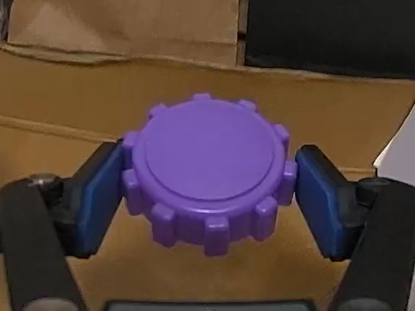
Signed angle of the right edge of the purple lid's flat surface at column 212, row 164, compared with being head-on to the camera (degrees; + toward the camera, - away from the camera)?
-3
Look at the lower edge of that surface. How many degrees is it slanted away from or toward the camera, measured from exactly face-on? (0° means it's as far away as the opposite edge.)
Toward by 35 degrees.
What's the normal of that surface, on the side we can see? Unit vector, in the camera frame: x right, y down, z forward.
x=0.04, y=-0.58, z=-0.81
